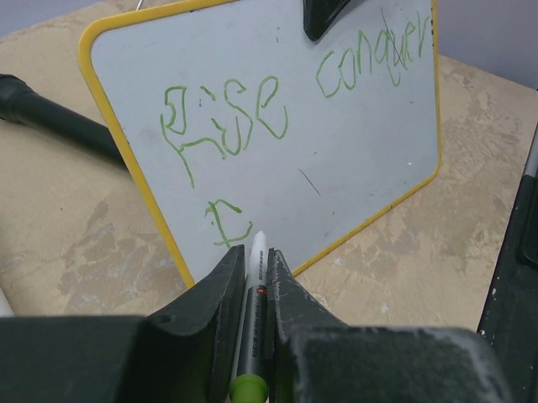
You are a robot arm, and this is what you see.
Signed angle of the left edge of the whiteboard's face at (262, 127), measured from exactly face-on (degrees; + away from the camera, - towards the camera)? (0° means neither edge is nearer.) -30
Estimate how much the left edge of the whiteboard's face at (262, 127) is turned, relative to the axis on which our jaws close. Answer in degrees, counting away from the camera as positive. -31
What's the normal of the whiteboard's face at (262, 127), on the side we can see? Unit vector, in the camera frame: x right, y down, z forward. [0.52, 0.20, -0.83]
